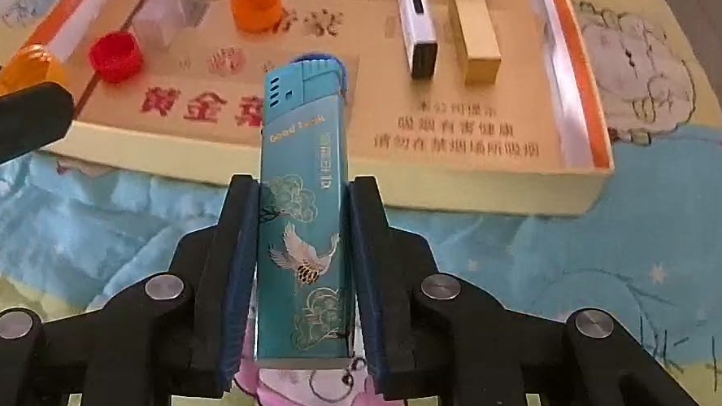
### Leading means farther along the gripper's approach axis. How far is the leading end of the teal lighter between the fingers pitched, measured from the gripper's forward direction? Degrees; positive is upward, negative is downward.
39

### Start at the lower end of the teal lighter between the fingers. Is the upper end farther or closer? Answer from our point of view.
Farther.

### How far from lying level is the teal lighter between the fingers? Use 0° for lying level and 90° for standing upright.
12 deg.

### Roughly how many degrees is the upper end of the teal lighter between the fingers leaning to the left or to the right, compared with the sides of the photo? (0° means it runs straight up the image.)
0 deg.

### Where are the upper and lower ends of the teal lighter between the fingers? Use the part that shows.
(x=303, y=53) and (x=305, y=370)

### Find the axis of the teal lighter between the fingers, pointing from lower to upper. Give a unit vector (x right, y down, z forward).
[-0.06, -0.94, 0.33]

